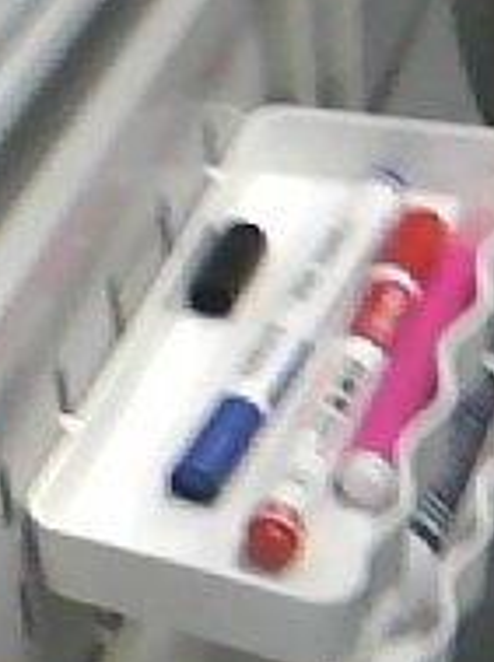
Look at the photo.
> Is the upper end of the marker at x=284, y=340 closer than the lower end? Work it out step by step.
Ends: upper x=387, y=170; lower x=186, y=501
Axis, lower to upper (right, down, forward): x=0.35, y=-0.60, z=0.72
Result: No.
